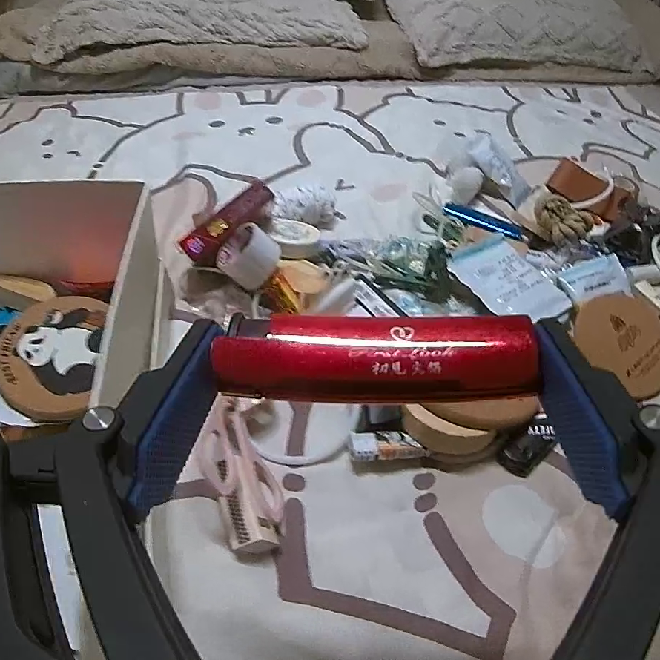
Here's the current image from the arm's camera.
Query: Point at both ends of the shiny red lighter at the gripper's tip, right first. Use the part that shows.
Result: (538, 355) and (210, 353)
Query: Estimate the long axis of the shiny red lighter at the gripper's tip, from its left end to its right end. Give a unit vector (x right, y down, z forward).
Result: x=0.99, y=0.02, z=-0.12
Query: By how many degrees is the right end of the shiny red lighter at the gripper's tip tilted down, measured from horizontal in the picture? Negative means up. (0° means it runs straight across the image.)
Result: 0
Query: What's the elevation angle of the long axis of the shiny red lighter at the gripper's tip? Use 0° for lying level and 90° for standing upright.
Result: 4 deg
